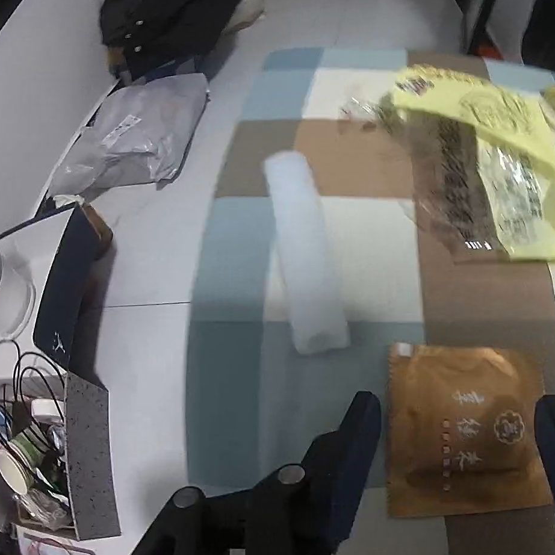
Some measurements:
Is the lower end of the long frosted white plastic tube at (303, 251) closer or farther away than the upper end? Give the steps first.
Ends: lower (325, 352); upper (288, 150)
Axis, upper to lower (right, down, forward): x=0.15, y=0.85, z=-0.50
Result: closer
